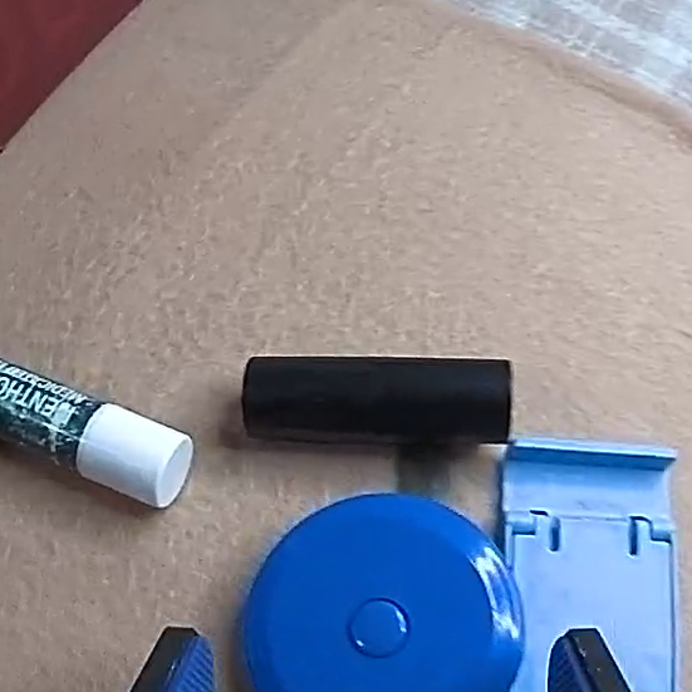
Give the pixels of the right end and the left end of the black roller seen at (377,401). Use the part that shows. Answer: (511,406) and (242,397)
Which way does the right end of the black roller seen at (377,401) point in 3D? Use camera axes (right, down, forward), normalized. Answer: x=1.00, y=0.03, z=-0.07
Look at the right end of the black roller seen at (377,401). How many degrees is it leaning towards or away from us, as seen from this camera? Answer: 2 degrees towards
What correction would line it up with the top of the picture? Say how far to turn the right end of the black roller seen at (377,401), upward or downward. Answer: turn it 2 degrees up
